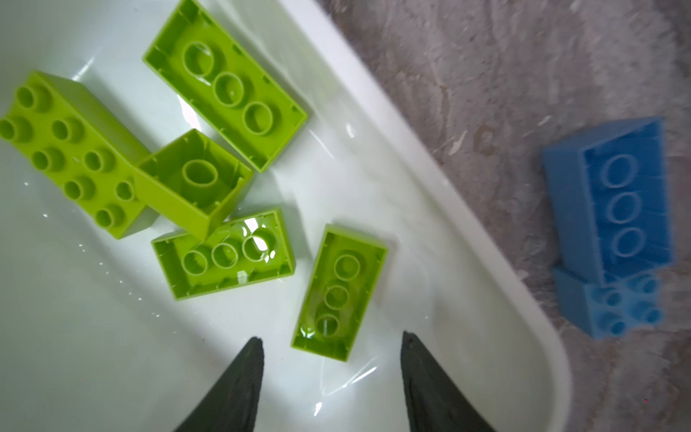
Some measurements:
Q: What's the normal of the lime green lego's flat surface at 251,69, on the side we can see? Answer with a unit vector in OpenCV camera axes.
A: x=0.11, y=0.23, z=-0.97
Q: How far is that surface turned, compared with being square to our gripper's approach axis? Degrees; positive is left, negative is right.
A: -2
